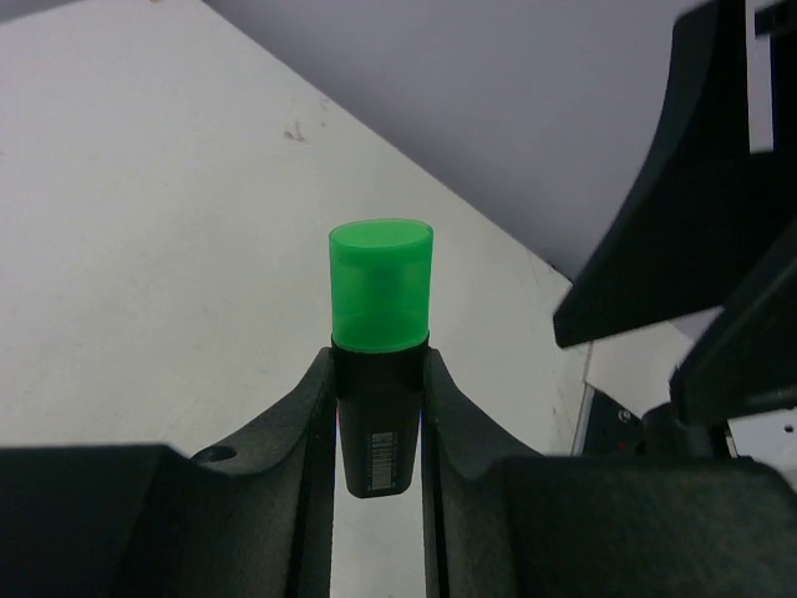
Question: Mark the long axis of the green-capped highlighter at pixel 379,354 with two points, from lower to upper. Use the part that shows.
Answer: 381,497 and 378,219

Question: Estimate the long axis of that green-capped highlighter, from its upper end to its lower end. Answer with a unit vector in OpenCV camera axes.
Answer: x=-0.01, y=0.83, z=0.56

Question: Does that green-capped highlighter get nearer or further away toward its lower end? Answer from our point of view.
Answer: further away

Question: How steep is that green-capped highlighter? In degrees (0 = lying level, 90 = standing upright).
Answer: 57 deg

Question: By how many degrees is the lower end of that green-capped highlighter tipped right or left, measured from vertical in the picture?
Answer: right by 1 deg

